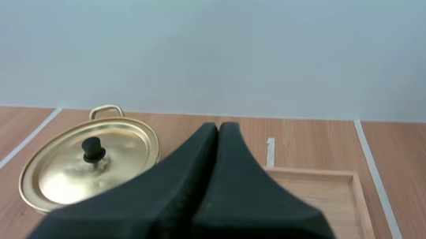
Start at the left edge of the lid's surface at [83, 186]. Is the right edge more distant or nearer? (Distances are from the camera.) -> Nearer
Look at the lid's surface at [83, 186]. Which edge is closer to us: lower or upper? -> The lower edge
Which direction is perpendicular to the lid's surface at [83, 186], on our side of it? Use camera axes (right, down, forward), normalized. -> [-0.07, -0.79, -0.61]
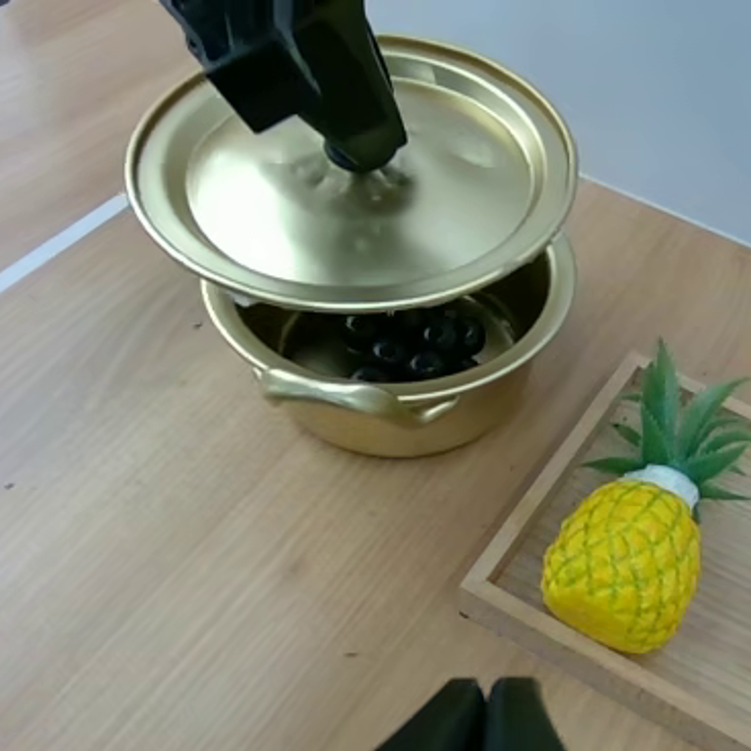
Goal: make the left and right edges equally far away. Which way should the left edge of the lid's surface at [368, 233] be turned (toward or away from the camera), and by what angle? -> Turn it toward the camera by 5°
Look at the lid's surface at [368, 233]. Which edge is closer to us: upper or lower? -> The lower edge
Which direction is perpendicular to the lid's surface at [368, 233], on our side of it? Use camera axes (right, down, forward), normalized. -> [-0.08, -0.54, -0.84]
